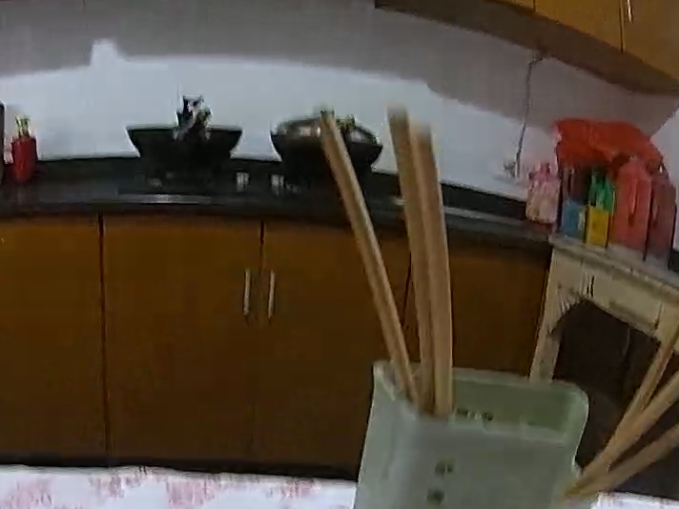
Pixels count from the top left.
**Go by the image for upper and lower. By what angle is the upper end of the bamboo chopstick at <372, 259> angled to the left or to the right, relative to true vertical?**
23° to the left.

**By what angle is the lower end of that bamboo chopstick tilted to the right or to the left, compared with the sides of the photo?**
17° to the right.

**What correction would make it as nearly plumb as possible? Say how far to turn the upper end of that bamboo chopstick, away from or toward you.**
Turn it 7° away from me.

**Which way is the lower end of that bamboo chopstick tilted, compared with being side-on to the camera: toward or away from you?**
Away from me.

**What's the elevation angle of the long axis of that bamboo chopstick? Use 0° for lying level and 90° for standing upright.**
66°.

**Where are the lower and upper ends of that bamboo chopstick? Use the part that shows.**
<411, 408> and <320, 114>

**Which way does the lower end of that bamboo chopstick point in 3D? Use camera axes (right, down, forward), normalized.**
x=0.28, y=0.93, z=0.22

